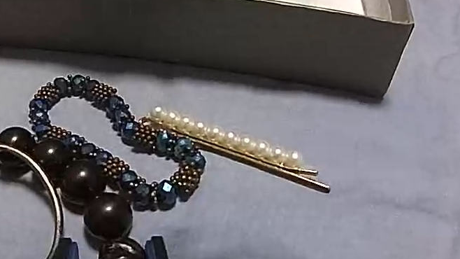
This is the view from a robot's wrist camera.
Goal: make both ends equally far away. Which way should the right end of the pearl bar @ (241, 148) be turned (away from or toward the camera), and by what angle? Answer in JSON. {"turn": "away", "degrees": 10}
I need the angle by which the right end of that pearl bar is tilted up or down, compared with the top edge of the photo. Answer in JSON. {"direction": "down", "degrees": 21}
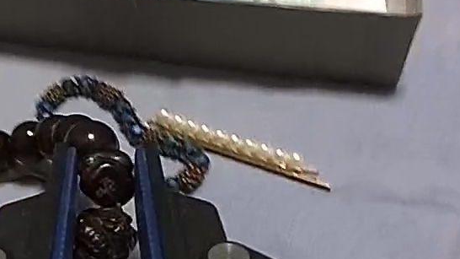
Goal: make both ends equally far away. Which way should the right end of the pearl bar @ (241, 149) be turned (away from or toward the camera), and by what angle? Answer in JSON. {"turn": "away", "degrees": 14}
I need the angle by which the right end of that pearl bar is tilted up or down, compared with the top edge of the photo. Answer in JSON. {"direction": "down", "degrees": 20}
